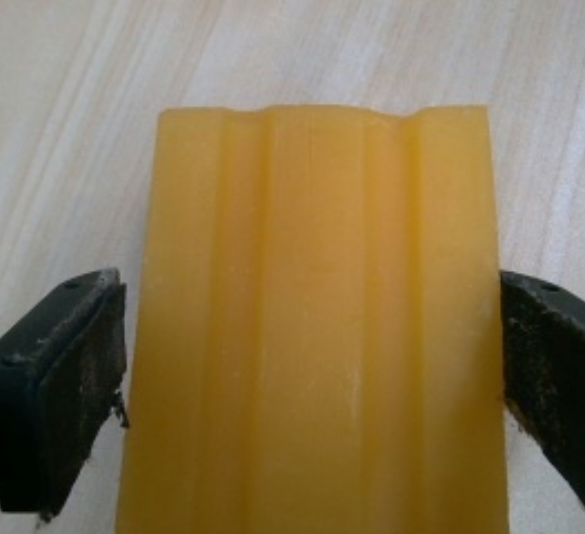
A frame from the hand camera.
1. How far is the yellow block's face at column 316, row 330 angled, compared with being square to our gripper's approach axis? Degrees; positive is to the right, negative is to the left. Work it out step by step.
Normal (right, down, forward): [-0.02, -0.22, -0.98]
Fingers: [-0.06, -0.32, 0.95]
Result: -6
